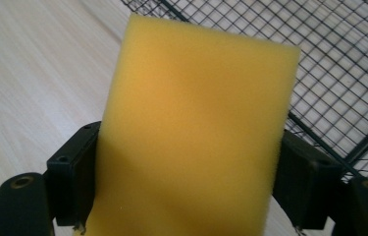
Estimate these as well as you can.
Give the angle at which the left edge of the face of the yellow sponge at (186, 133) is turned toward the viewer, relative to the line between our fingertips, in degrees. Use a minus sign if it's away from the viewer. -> -4
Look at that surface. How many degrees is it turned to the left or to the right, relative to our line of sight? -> 3 deg right
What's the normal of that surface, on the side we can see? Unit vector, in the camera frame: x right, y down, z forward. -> [0.05, 0.02, -1.00]
